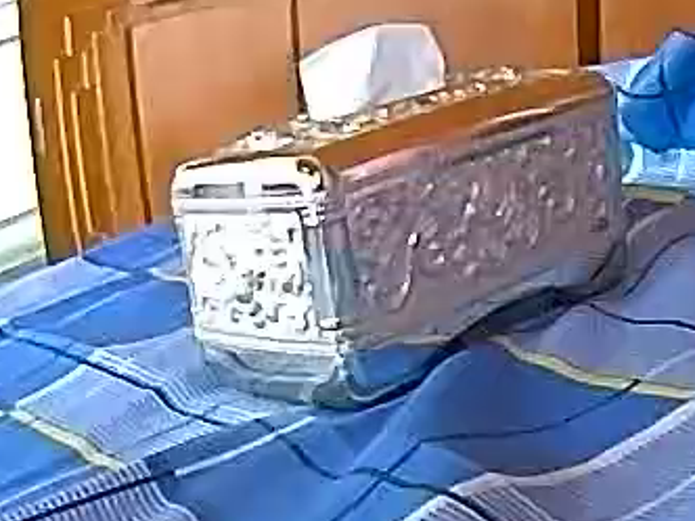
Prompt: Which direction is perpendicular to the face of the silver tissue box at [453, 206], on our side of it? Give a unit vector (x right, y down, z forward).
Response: x=0.57, y=0.03, z=-0.82

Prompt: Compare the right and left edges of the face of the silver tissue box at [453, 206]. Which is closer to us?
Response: left

